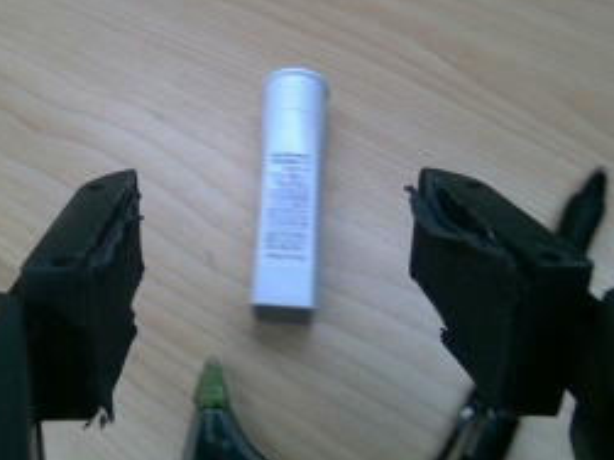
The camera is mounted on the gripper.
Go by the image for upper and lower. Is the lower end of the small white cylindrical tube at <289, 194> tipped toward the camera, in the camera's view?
yes
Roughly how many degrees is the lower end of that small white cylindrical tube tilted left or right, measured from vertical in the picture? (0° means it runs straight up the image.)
4° left
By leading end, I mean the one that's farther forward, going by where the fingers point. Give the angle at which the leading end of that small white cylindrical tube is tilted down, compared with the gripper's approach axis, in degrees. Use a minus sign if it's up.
-42
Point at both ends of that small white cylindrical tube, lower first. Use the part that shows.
<280, 320> and <298, 70>
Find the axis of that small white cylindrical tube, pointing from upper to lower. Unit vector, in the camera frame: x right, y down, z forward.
(-0.05, 0.91, -0.41)
